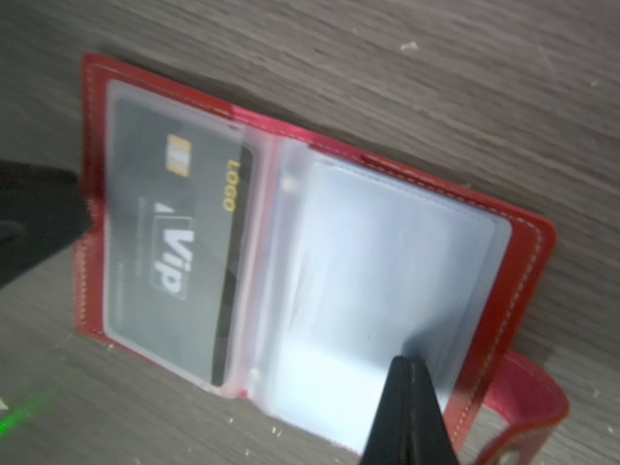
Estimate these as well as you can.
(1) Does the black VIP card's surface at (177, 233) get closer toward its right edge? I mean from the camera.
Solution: yep
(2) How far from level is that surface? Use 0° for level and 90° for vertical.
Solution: 3°
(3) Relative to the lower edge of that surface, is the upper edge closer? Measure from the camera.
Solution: yep
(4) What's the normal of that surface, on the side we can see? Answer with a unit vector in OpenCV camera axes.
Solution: (-0.49, 0.30, -0.82)
